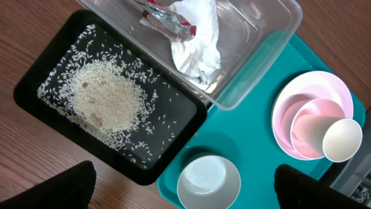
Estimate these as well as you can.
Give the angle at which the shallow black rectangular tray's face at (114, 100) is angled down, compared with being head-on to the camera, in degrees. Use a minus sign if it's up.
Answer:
7
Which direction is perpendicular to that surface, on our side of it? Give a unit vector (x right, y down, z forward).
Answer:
(0.15, 0.14, -0.98)
